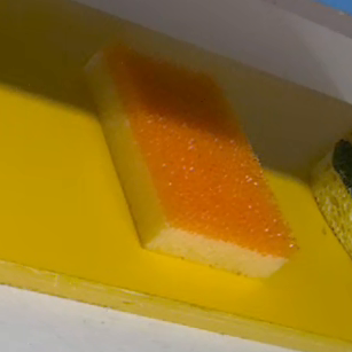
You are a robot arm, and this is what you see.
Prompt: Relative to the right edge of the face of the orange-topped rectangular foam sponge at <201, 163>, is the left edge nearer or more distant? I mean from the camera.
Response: Nearer.

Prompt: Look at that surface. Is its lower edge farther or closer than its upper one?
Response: Closer.

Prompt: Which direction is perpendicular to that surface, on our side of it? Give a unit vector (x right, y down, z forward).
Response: (0.58, -0.65, -0.49)

